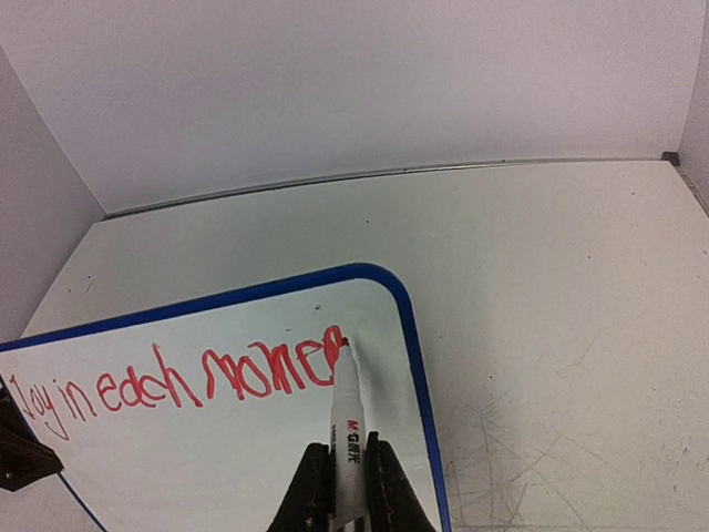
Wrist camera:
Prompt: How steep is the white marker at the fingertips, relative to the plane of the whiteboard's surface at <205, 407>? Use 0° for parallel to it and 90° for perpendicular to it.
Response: 84°

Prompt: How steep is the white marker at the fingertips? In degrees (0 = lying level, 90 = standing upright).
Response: 30°

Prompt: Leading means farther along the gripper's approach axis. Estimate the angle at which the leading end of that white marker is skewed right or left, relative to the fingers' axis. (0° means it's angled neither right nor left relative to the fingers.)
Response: 0°

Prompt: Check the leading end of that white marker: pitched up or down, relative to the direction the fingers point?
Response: down

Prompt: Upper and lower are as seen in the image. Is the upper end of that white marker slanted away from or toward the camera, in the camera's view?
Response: away

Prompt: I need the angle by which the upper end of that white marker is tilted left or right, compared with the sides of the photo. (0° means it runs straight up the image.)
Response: left by 1°

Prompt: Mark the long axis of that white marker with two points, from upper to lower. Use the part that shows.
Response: <347, 338> and <350, 530>

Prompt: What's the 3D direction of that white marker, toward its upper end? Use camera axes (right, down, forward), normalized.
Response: x=-0.03, y=-0.27, z=0.96

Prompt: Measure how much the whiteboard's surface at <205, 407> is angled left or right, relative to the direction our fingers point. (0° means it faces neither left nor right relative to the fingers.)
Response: left by 5°

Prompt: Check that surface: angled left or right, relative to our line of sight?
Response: left

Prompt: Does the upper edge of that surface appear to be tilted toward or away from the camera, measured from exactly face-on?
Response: toward

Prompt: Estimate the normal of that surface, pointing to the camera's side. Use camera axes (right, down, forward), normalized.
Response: x=-0.07, y=0.23, z=-0.97

